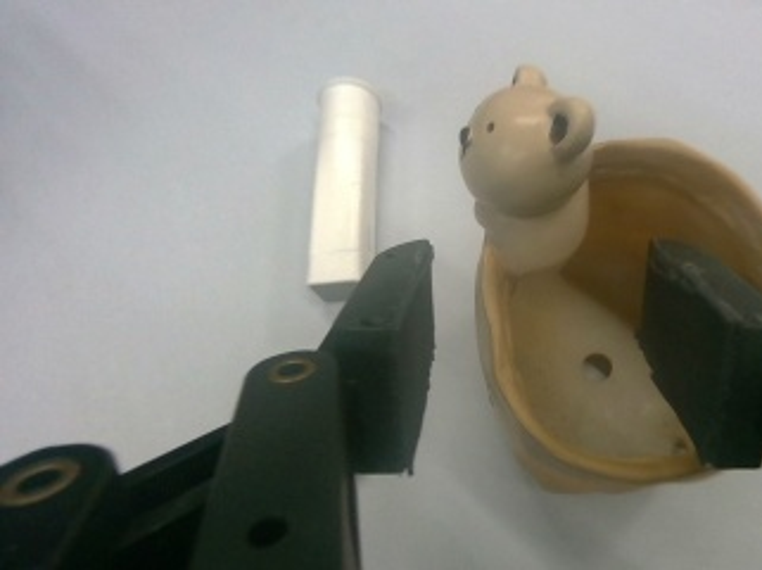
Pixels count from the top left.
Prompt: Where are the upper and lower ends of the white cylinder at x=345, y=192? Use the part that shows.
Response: x=352, y=79 and x=339, y=298

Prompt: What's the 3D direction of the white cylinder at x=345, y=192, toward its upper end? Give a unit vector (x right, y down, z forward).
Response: [0.02, -0.92, 0.39]

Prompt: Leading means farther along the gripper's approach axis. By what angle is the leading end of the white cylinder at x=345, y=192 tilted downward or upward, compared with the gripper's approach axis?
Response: 49 deg upward

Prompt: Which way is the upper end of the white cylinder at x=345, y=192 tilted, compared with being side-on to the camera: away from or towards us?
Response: away from us

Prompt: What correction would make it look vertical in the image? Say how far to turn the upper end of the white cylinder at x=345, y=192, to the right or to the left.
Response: turn it 3 deg to the left

